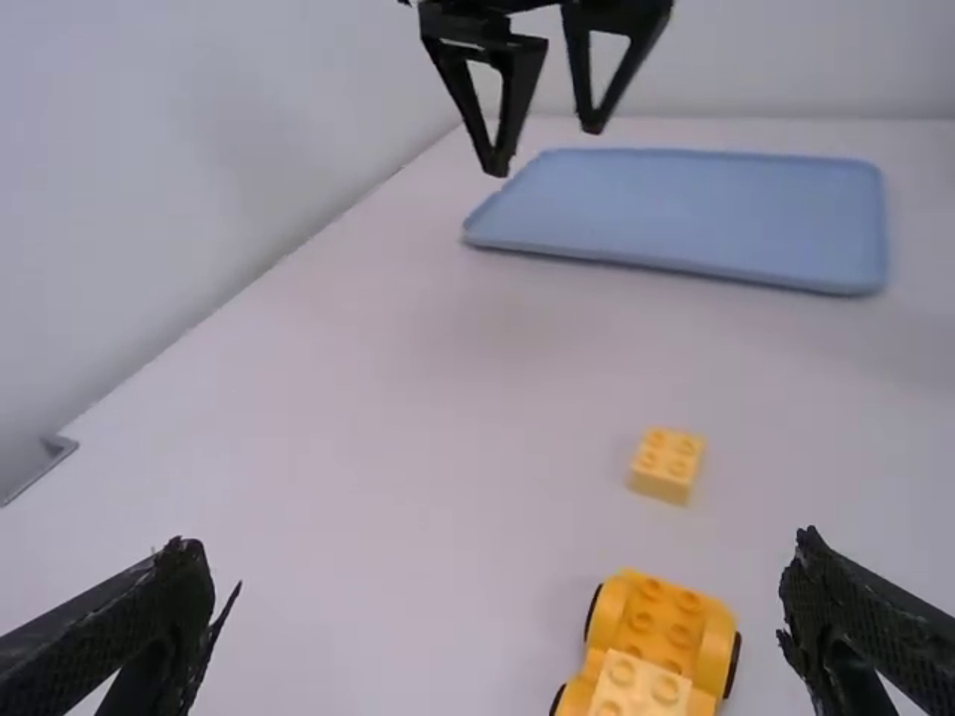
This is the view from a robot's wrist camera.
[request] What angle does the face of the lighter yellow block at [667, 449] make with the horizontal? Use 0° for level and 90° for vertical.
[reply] 3°
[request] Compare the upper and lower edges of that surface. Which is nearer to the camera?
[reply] Lower
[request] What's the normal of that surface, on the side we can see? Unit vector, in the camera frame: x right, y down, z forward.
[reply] [-0.16, -0.77, -0.62]
